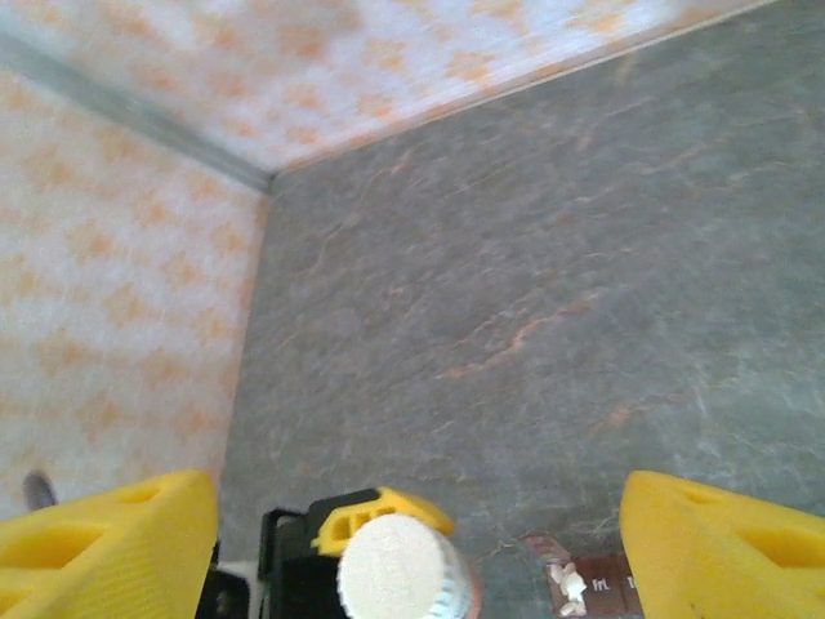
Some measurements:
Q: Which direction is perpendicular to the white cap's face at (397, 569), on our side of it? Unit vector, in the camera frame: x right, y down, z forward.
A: [-0.23, -0.57, -0.79]
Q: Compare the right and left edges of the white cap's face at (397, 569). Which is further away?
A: left
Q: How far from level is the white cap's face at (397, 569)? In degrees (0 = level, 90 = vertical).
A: 29°
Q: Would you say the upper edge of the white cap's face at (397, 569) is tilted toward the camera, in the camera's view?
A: no
